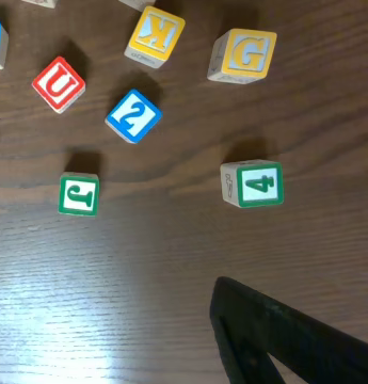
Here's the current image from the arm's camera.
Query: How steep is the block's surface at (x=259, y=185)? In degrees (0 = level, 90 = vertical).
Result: 2°
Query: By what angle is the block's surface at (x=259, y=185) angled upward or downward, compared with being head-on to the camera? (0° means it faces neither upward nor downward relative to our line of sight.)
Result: 8° down
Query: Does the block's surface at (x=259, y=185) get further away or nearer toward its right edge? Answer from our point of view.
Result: further away
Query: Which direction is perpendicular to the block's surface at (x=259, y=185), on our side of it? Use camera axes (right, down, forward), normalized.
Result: x=0.24, y=0.14, z=-0.96
